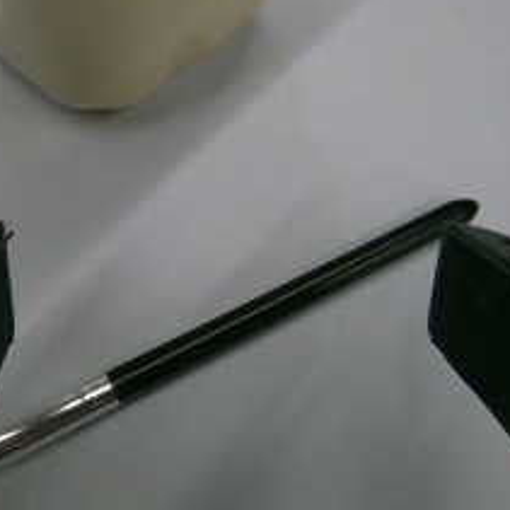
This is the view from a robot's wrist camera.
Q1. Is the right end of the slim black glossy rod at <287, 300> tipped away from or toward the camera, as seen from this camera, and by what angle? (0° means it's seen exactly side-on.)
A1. Away by 22 deg.

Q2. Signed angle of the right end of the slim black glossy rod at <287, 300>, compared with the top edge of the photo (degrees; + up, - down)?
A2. 28

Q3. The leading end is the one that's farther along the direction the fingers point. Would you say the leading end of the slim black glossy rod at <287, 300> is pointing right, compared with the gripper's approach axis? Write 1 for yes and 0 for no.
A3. 1

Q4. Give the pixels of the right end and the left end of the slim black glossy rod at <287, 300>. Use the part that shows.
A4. <475, 201> and <114, 391>

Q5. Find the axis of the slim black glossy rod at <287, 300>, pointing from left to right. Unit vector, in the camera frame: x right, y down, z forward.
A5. x=0.84, y=-0.43, z=0.32

